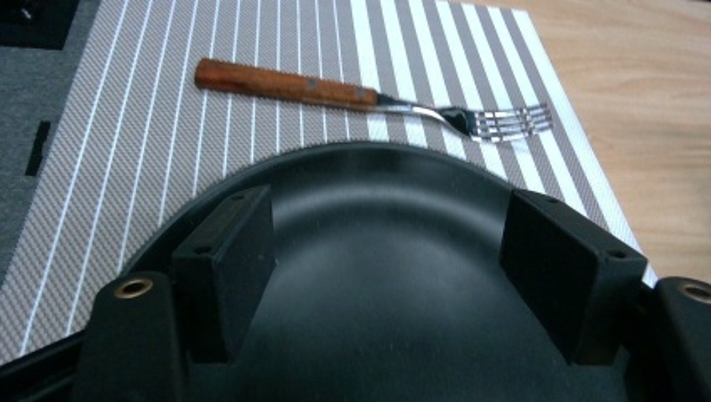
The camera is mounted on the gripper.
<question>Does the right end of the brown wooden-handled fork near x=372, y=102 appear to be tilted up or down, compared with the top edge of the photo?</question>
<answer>down</answer>
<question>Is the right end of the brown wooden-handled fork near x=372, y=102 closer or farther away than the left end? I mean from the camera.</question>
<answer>farther away</answer>
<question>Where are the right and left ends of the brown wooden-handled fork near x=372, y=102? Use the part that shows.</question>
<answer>x=548, y=136 and x=195, y=68</answer>
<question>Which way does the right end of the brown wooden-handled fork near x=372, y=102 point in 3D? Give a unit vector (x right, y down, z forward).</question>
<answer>x=0.97, y=0.13, z=0.21</answer>
